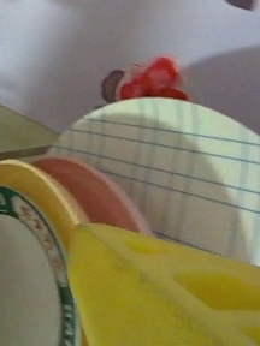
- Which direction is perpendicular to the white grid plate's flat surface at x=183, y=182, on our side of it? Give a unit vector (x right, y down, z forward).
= x=-0.58, y=-0.09, z=-0.81
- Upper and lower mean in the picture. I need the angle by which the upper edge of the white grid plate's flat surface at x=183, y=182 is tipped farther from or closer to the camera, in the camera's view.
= 5 deg farther.
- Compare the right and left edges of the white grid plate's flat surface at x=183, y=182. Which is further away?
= Left.
